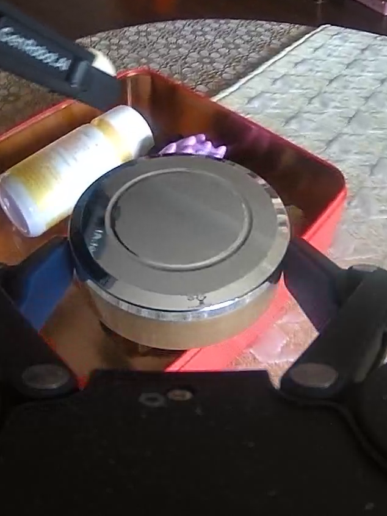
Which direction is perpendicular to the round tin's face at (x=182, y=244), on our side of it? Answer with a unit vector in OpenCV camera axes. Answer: (0.03, -0.54, -0.84)
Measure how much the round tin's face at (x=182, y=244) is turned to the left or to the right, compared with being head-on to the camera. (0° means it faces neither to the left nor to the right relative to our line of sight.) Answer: right by 1 degree
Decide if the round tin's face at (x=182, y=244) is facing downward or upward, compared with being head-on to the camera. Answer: up
